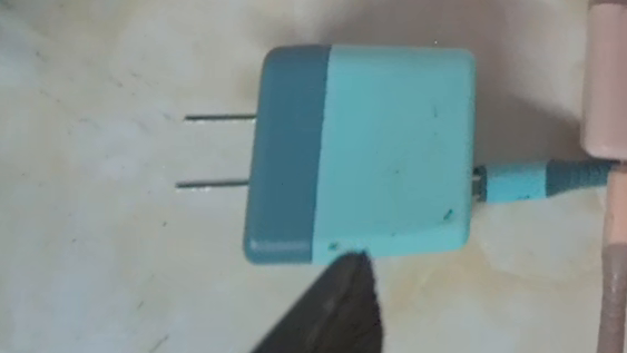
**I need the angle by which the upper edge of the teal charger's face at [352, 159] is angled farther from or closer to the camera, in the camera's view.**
8° closer

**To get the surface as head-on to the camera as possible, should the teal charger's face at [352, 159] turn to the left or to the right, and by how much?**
turn it 5° right

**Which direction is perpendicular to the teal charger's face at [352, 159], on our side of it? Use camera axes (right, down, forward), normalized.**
(-0.14, 0.15, -0.98)

